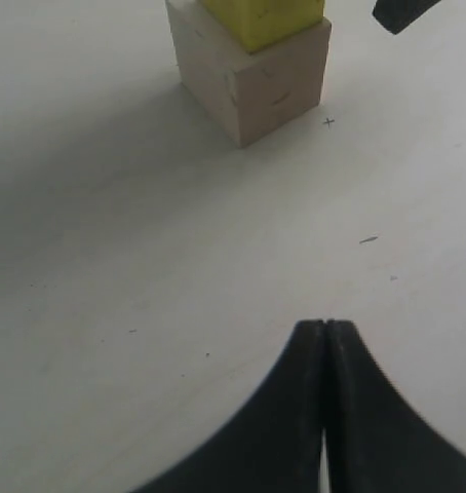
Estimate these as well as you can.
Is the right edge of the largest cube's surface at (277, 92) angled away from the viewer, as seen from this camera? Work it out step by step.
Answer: Normal (right, down, forward): (0.52, 0.77, -0.38)
Result: Yes.
